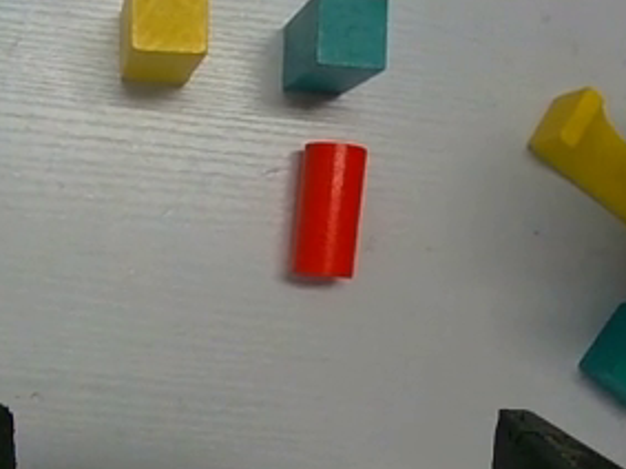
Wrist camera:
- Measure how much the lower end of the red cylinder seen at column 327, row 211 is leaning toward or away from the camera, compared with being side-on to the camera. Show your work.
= Ends: lower column 322, row 280; upper column 333, row 141
Axis, upper to lower (right, down, forward): [-0.08, 1.00, -0.03]
Result: 3° toward the camera
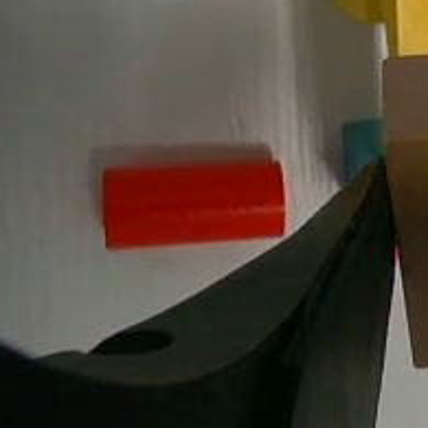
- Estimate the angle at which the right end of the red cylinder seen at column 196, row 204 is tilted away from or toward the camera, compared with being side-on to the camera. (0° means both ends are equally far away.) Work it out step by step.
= Ends: right column 284, row 195; left column 102, row 214
Axis, left to right (right, down, forward): [1.00, -0.09, -0.01]
Result: 2° toward the camera
